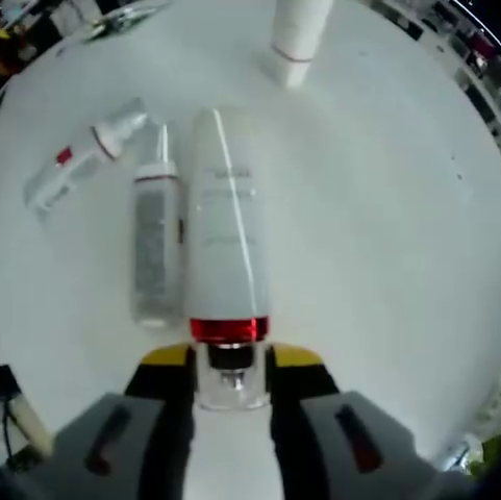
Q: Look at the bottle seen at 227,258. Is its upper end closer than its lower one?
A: No.
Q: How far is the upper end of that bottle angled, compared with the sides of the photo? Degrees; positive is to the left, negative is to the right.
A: 1
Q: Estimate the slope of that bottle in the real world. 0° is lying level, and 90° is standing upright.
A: 1°.
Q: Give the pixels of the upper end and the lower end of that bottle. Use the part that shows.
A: 225,107 and 231,408
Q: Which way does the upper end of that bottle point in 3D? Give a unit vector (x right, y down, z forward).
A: (-0.03, -0.99, 0.13)
